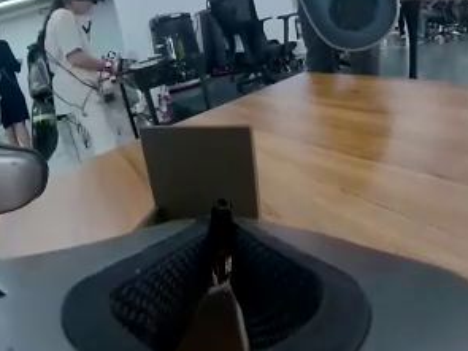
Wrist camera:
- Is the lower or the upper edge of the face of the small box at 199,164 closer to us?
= upper
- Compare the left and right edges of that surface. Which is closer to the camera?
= right
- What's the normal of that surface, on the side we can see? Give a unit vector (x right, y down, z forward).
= x=-0.29, y=0.49, z=-0.82
